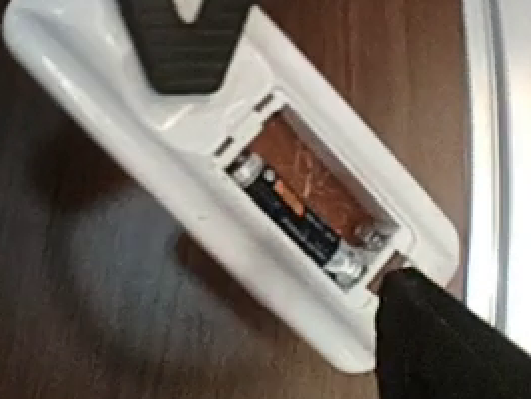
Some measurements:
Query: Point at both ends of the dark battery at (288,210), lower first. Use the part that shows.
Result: (338,260) and (237,159)
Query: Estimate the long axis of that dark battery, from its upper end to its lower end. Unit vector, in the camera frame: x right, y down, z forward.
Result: (0.66, 0.66, 0.36)
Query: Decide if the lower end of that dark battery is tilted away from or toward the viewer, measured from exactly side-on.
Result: Away from the viewer
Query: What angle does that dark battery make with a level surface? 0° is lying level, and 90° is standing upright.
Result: 30 degrees
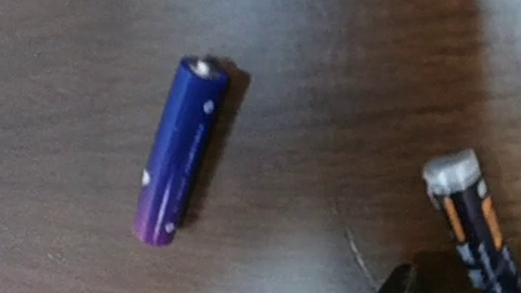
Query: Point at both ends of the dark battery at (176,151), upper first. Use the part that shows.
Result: (209,61) and (149,244)
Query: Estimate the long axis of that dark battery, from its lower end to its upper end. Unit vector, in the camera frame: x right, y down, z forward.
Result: (0.36, -0.82, -0.44)
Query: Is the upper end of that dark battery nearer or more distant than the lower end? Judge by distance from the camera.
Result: Nearer
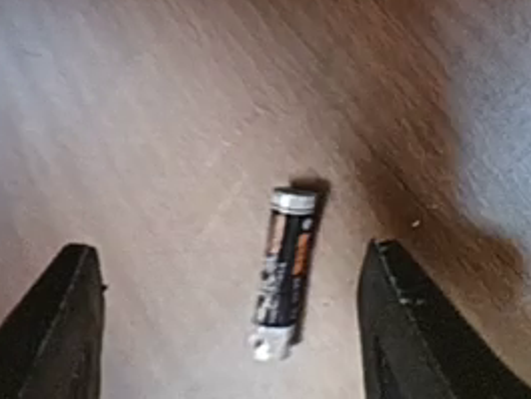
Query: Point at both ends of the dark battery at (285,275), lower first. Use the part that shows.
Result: (269,361) and (299,189)
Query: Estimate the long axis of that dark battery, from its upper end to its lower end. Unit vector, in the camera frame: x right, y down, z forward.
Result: (-0.15, 0.97, 0.17)
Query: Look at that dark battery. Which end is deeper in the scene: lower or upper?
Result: The lower end
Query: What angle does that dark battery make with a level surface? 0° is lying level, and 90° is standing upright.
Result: 2 degrees
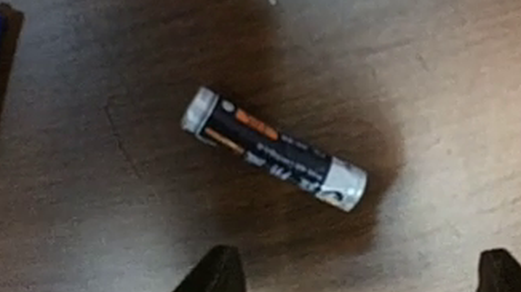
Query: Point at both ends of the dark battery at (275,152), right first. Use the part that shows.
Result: (362,195) and (189,106)
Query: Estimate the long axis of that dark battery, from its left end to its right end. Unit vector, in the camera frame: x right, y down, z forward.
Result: (0.88, 0.46, 0.13)
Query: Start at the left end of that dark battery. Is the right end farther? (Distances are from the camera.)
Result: Yes
